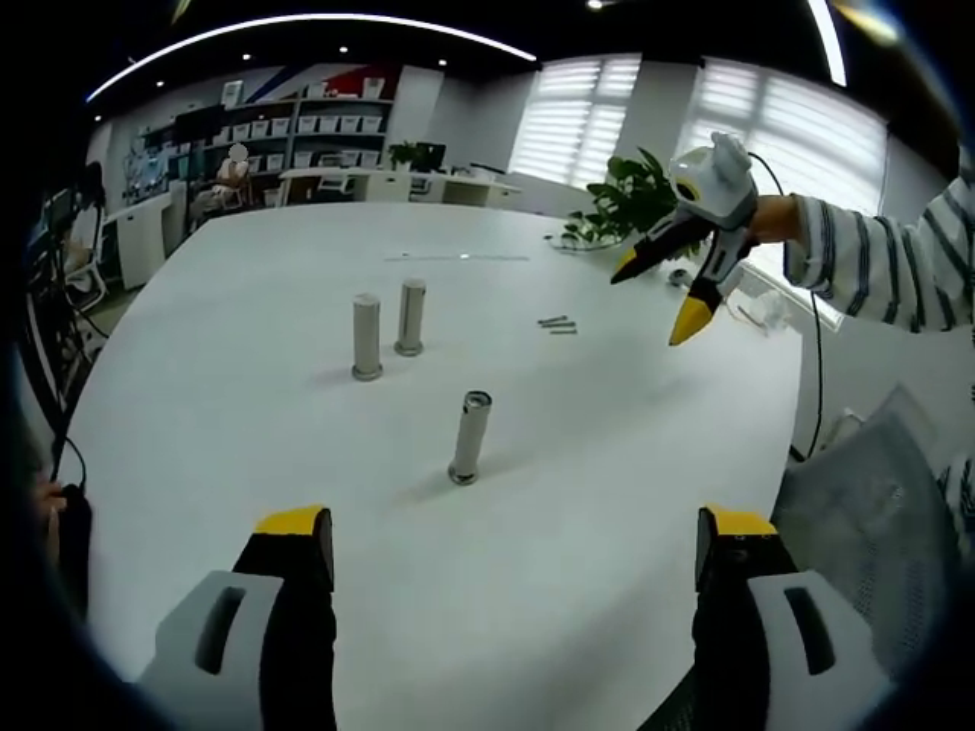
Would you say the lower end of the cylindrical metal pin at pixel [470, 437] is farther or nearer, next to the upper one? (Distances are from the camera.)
Farther.
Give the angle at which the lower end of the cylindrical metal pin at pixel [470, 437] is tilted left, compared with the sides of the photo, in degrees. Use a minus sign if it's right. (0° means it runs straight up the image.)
13
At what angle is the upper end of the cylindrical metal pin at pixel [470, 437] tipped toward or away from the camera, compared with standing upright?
0 degrees.
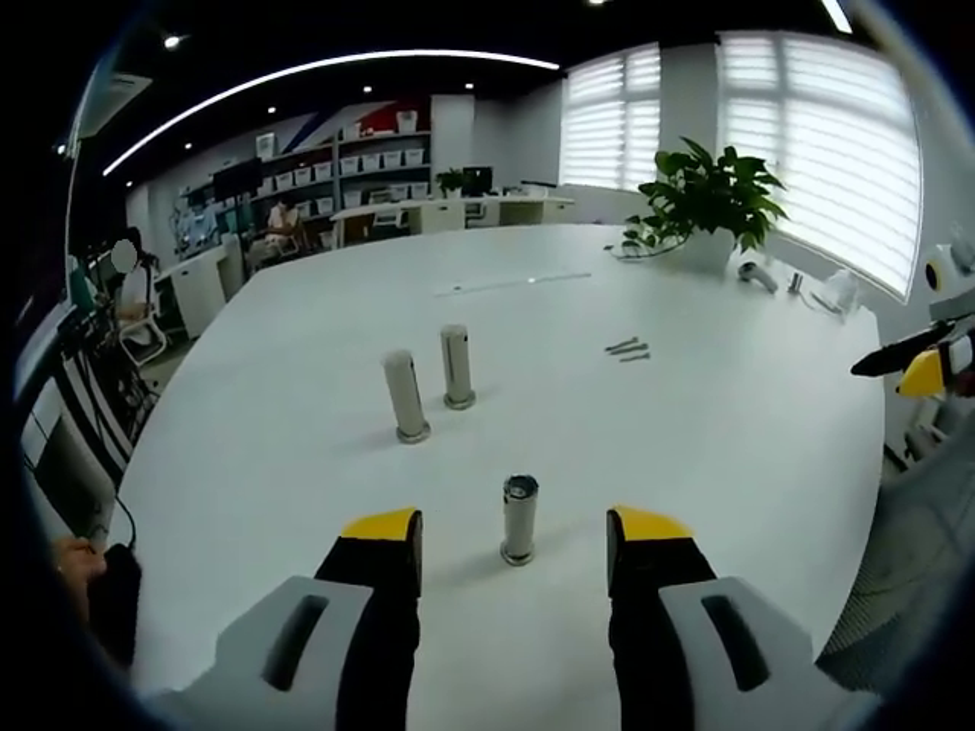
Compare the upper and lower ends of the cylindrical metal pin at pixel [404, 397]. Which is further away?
Lower.
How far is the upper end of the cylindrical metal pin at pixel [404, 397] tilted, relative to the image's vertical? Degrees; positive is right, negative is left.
-13
